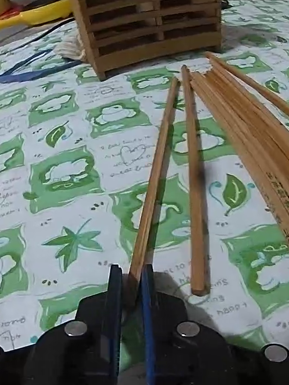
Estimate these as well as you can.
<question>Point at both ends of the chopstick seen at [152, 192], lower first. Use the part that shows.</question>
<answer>[126, 308] and [175, 76]</answer>
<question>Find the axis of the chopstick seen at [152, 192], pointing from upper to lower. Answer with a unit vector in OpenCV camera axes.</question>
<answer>(-0.18, 0.77, -0.61)</answer>
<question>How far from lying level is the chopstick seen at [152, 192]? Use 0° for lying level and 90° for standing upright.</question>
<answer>0 deg.</answer>
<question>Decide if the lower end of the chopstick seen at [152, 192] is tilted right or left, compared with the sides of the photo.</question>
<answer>Left.</answer>
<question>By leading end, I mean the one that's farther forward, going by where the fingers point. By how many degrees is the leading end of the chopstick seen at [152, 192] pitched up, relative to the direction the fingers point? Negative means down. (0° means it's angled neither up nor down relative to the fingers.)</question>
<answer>39</answer>
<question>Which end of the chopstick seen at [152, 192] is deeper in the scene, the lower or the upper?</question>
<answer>Upper.</answer>
